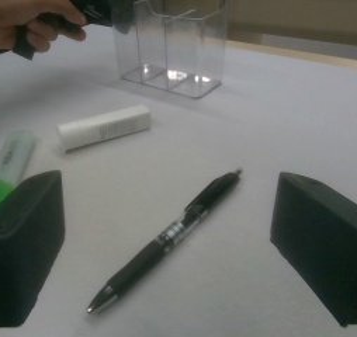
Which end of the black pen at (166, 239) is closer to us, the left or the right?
left

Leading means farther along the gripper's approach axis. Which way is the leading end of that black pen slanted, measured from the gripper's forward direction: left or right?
right

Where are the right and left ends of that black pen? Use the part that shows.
(239, 169) and (89, 314)

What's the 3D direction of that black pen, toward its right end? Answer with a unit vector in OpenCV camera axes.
[0.61, -0.49, 0.63]

